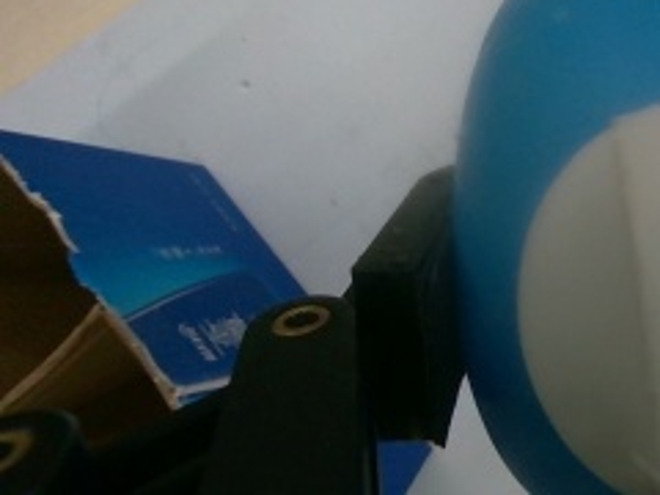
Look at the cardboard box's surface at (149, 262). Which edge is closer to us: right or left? Left
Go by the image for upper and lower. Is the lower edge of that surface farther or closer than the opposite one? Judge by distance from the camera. Closer
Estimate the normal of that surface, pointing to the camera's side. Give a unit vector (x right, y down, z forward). [0.73, -0.61, -0.29]
